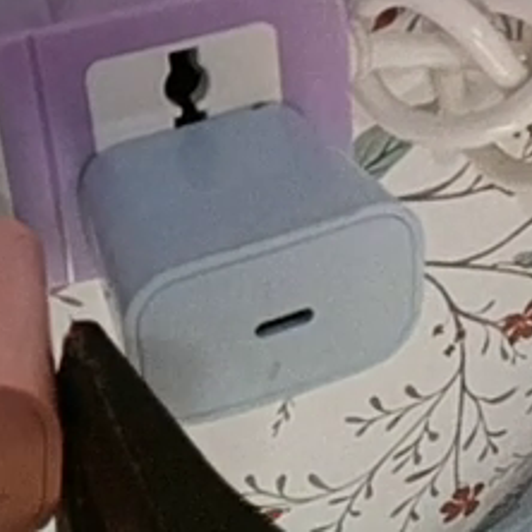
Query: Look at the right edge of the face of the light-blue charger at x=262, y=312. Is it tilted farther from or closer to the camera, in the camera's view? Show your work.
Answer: Normal (right, down, forward): [0.35, 0.51, -0.78]
Result: Farther from the camera
